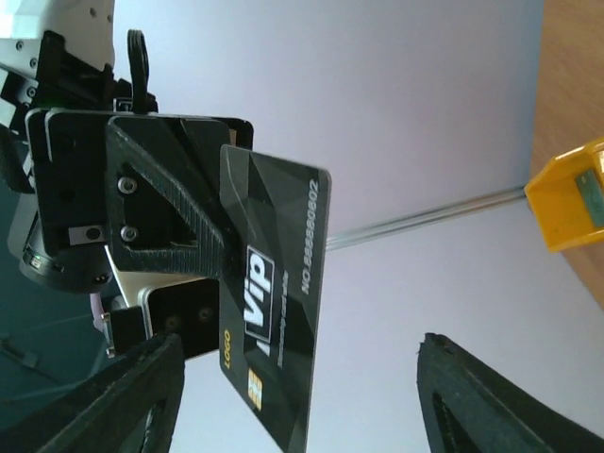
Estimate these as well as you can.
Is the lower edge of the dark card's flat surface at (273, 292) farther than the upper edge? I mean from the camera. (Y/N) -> Y
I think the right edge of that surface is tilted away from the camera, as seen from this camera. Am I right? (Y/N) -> N
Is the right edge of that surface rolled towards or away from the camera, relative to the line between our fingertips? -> Towards
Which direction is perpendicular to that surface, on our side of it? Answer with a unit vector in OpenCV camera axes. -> x=-0.78, y=0.15, z=-0.60
